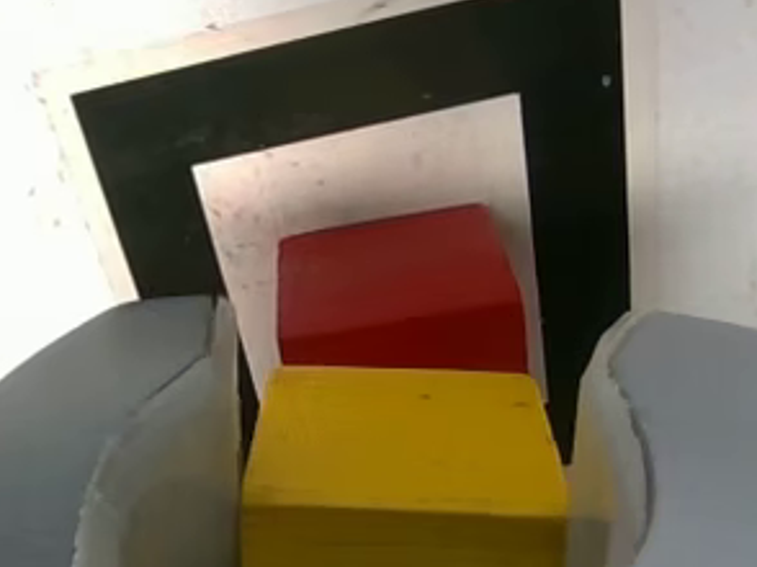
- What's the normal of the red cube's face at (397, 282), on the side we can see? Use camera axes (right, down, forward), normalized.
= [-0.14, -0.88, -0.45]
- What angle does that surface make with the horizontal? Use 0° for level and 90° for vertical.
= 88 deg
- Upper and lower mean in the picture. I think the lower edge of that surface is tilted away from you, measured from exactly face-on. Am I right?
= nope
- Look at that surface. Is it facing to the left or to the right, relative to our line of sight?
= left
